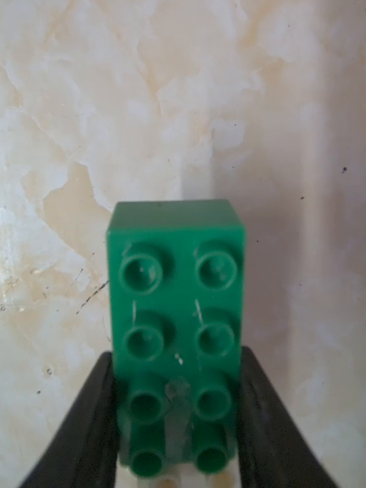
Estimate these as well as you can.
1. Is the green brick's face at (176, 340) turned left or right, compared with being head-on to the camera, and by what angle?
3° right
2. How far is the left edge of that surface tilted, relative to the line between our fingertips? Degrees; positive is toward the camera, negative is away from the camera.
4
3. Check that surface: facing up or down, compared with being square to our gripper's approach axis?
up
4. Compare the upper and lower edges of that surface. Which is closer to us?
upper
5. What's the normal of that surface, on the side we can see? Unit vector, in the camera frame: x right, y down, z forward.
(0.07, 0.30, -0.95)
